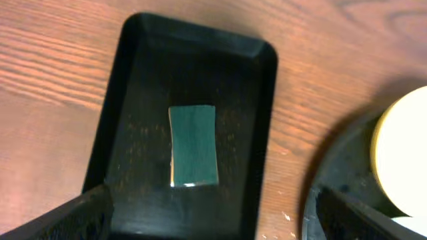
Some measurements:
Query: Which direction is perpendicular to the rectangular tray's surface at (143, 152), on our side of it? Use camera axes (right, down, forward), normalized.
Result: x=0.14, y=-0.14, z=-0.98
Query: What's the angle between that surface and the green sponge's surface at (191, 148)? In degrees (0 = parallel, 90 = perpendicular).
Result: 0 degrees
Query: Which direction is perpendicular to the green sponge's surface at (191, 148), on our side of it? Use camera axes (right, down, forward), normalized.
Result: x=0.13, y=-0.13, z=-0.98
